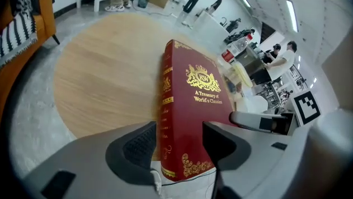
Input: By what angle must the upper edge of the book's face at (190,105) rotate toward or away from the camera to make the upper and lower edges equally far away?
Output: turn it toward the camera by 20 degrees
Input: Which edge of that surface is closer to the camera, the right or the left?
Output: left
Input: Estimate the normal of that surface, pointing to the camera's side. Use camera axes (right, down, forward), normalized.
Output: [0.45, -0.32, -0.84]
